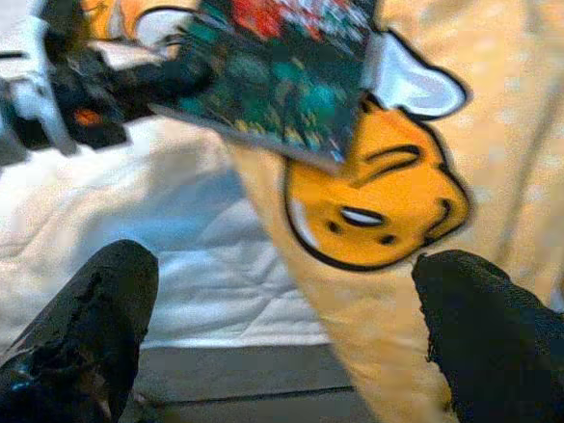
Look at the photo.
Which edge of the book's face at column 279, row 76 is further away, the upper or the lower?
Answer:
upper
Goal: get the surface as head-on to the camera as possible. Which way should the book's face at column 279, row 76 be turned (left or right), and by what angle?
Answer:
turn it left by 12 degrees
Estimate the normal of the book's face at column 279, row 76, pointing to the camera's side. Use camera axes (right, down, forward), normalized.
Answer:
(0.18, -0.22, -0.96)
